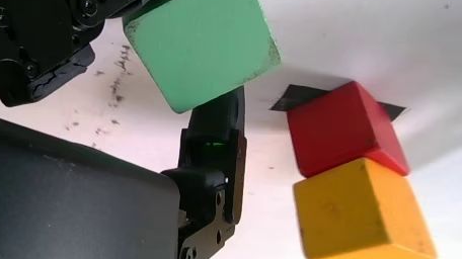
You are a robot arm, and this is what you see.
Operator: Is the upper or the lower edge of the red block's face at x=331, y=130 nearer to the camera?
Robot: Lower.
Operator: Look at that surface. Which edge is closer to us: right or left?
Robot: Right.
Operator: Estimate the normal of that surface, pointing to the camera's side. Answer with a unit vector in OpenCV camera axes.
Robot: [-0.62, -0.38, -0.69]
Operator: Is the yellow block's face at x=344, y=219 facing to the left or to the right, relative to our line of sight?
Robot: Left.
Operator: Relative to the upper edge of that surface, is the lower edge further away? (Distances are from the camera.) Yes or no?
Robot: No.
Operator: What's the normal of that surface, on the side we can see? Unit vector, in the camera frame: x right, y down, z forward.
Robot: [-0.70, -0.28, -0.66]
